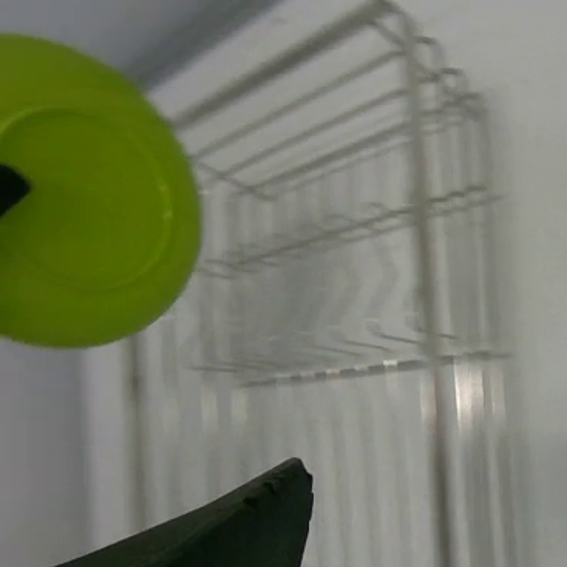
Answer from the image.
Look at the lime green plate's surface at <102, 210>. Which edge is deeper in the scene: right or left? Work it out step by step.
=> Normal (right, down, forward): [0.55, -0.04, -0.83]
Result: The right edge
